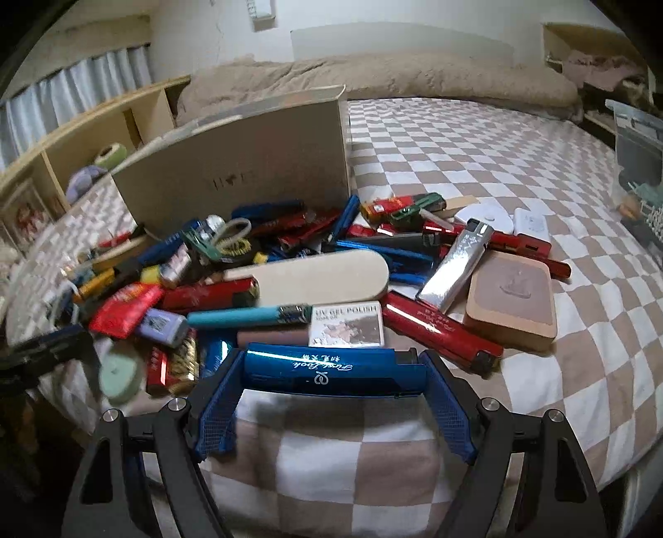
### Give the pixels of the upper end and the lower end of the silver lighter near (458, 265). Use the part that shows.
(486, 222) and (428, 307)

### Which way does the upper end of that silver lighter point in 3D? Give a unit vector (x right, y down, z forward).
[0.67, -0.72, 0.18]

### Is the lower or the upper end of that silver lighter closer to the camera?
The lower end

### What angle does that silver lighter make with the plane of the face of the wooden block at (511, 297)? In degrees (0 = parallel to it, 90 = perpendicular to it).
18 deg

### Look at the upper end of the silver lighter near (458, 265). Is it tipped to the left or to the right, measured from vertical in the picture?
To the right

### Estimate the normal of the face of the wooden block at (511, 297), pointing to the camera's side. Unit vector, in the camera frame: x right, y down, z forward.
[-0.19, -0.75, -0.63]

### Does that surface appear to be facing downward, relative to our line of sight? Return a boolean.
False

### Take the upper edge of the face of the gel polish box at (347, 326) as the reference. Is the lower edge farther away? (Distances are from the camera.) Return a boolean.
False

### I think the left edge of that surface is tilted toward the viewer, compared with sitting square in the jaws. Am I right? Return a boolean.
False

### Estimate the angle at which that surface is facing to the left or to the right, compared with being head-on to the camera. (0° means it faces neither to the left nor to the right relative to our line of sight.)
To the left by 7 deg

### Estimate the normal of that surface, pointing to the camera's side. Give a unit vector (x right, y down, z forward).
[-0.15, -0.73, -0.66]

